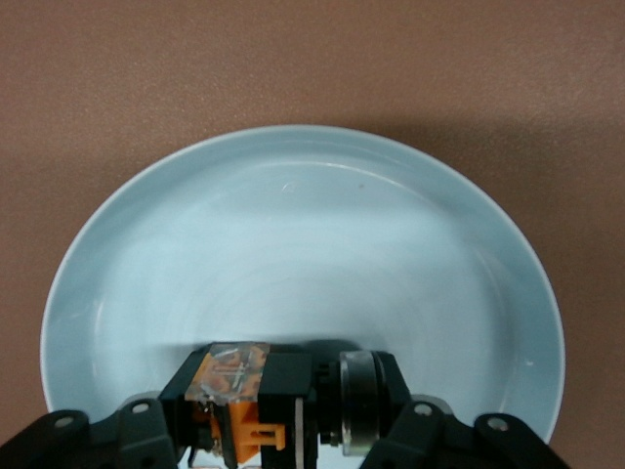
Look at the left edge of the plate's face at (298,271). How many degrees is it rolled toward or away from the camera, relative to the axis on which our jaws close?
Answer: Away from the camera by 1°.
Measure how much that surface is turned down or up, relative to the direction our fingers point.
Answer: Down by 10°.
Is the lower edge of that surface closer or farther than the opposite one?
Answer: Farther.
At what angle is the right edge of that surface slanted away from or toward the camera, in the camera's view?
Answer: Toward the camera by 3°.
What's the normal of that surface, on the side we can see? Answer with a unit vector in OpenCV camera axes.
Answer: x=-0.02, y=0.25, z=-0.97
